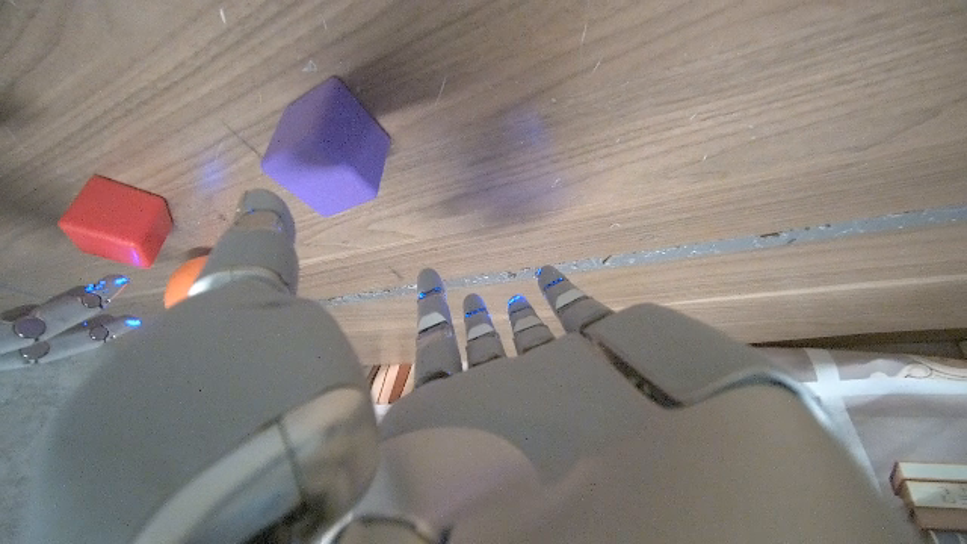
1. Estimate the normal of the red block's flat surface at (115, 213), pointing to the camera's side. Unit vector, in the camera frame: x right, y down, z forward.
[0.56, -0.36, -0.75]
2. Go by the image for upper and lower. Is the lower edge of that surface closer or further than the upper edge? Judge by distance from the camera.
Closer.
